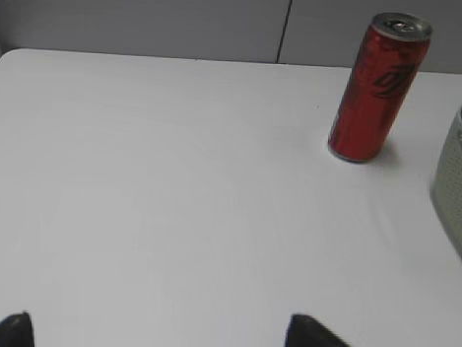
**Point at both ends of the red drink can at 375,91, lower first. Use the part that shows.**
348,160 and 405,14

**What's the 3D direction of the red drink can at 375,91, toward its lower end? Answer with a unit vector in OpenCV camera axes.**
(-0.09, 0.72, 0.69)

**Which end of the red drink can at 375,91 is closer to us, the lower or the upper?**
upper

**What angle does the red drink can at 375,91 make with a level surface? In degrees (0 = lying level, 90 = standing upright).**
87°

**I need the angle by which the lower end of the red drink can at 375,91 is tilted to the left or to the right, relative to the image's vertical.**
21° left

